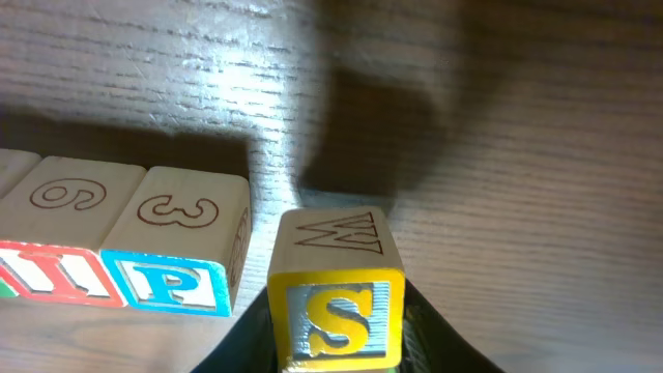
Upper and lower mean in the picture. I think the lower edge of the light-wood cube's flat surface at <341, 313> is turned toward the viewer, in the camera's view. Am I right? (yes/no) No
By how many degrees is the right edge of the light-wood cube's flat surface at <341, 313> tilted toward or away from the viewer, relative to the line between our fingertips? Away by 2 degrees
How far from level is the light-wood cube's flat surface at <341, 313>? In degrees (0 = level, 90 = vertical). 26 degrees
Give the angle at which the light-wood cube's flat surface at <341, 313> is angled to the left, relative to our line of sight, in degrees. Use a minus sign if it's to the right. -5
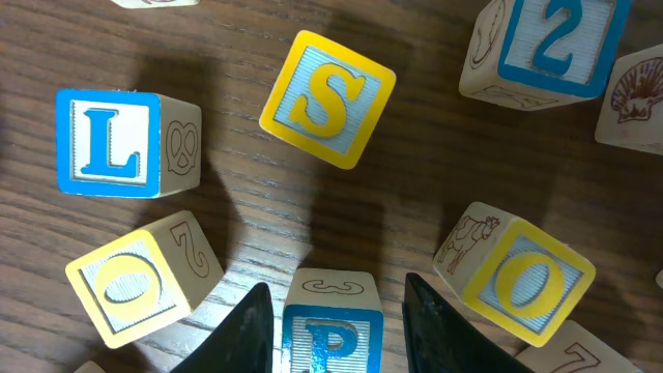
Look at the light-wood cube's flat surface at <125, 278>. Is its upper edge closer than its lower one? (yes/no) Yes
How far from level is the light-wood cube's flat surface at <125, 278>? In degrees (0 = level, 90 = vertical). 1 degree
